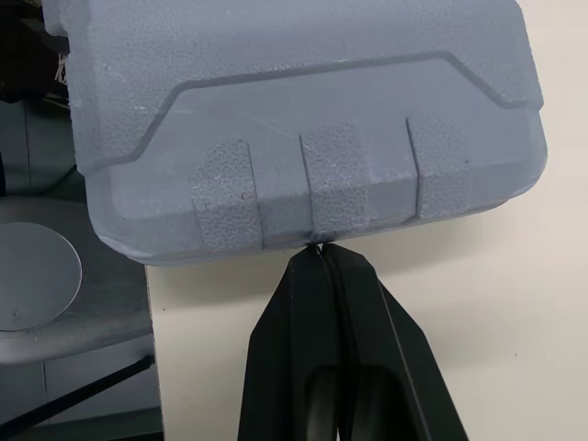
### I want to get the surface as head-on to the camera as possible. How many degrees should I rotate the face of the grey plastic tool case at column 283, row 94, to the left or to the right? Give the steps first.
Normal (right, down, forward): (0.11, -0.07, -0.99)
Result: turn it left by 5 degrees

